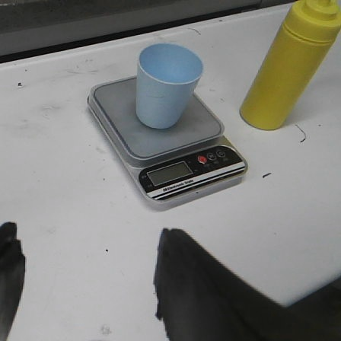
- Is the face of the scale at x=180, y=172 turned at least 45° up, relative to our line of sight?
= No
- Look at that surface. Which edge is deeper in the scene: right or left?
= Right
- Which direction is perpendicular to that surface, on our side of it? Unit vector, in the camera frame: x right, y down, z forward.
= (0.28, -0.54, -0.79)
